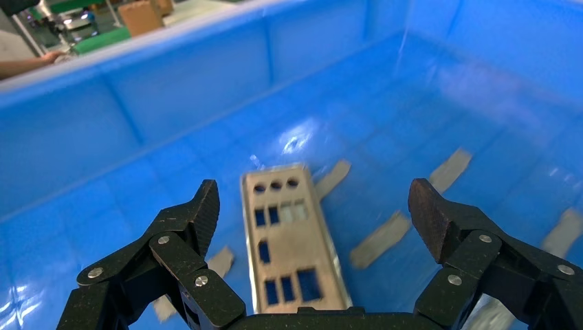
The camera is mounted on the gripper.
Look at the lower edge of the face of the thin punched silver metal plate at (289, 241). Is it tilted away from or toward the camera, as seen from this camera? Toward.
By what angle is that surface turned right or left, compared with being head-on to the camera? Left by 6°.
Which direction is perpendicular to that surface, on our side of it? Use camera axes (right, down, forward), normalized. [-0.09, -0.67, -0.74]
